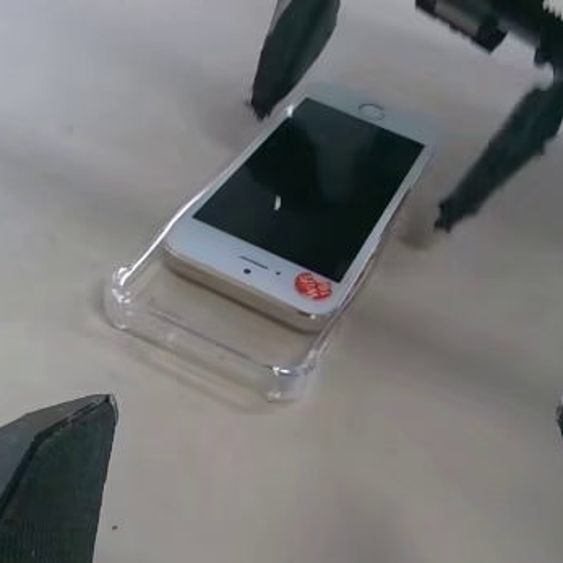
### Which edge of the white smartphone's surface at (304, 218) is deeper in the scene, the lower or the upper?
Upper.

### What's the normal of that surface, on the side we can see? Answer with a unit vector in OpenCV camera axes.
(0.19, -0.71, -0.67)

